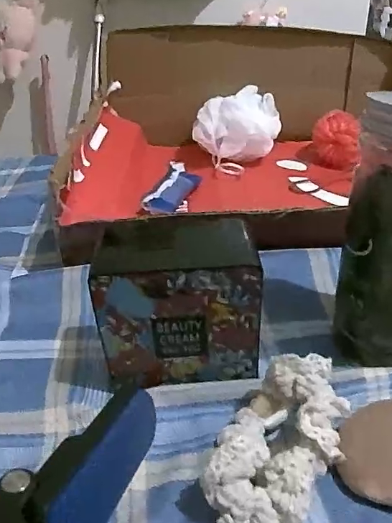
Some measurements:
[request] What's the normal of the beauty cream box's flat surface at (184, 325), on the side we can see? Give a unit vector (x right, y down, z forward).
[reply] x=0.06, y=0.53, z=-0.85
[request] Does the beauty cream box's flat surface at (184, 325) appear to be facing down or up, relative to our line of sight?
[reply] down
